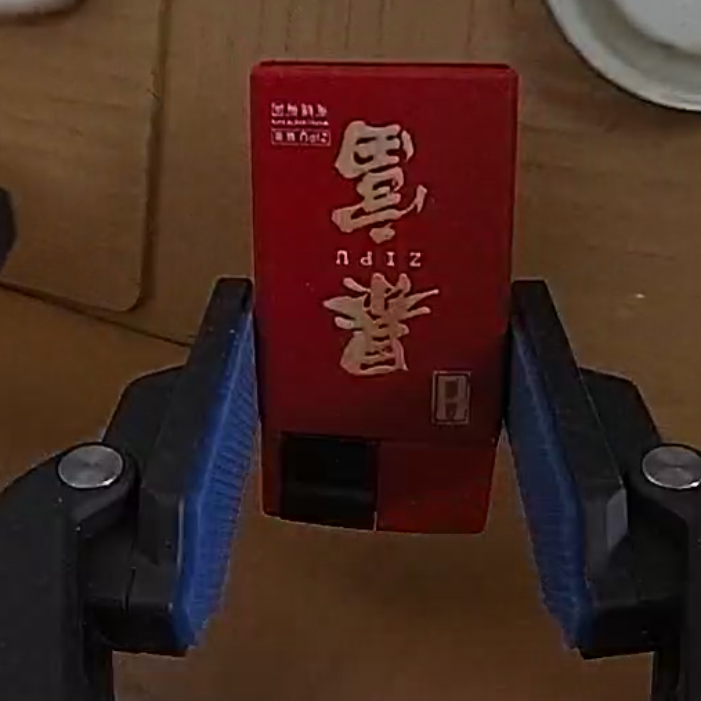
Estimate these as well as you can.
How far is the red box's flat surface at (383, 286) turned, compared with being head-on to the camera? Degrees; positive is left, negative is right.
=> 9
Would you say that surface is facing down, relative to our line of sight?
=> Yes
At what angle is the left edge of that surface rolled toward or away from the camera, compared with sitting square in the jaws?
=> Away by 8 degrees
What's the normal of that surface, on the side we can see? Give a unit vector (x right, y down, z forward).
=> (-0.18, 0.41, -0.89)
